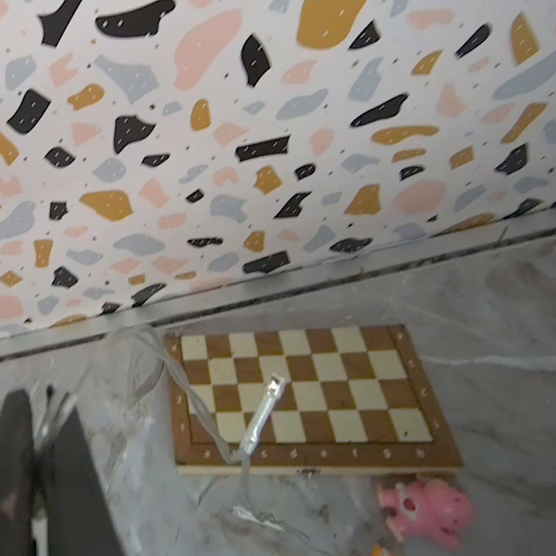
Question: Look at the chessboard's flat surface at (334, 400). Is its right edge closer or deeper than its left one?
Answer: deeper

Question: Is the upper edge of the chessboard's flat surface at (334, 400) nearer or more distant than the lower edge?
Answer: more distant

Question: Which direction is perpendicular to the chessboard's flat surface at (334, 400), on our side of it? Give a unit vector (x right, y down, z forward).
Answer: x=0.07, y=-0.48, z=-0.87

